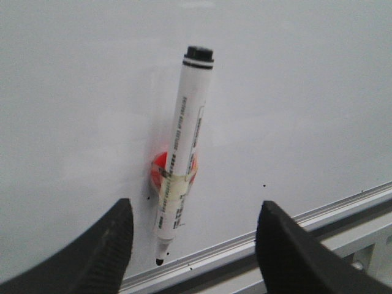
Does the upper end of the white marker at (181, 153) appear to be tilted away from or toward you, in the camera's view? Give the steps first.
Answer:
Ends: upper (202, 47); lower (159, 265)
Axis, lower to upper (right, down, forward): [0.19, -0.90, -0.38]
Result: Toward
